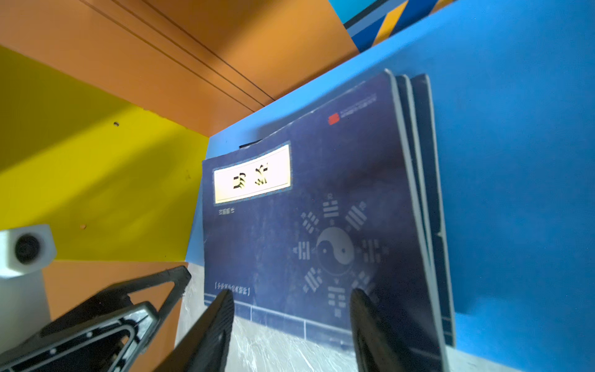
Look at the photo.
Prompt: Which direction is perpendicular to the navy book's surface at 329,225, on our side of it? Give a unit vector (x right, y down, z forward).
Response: [-0.64, -0.14, -0.76]

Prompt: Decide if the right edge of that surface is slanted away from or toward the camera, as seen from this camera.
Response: Toward

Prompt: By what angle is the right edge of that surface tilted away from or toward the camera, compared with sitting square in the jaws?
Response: Toward by 42 degrees

